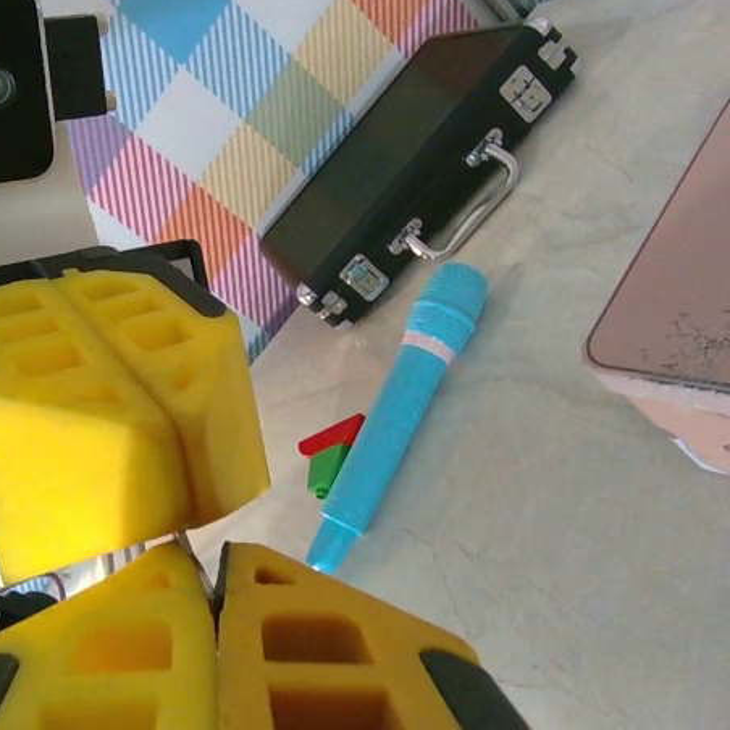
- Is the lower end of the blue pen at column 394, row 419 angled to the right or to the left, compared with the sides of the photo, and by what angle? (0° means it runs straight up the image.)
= left by 26°
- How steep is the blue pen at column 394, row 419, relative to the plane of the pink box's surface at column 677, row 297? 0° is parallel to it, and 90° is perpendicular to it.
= 3°
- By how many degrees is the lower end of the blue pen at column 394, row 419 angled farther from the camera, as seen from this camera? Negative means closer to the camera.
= -10
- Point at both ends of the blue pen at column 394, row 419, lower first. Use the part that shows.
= column 319, row 570 and column 469, row 266
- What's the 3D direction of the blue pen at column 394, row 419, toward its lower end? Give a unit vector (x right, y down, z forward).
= x=-0.44, y=0.87, z=-0.21
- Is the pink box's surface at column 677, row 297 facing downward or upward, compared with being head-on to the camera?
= up
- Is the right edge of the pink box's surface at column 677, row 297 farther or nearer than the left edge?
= nearer
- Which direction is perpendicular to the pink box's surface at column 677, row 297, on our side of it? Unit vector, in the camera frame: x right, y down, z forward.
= x=-0.66, y=-0.52, z=-0.54
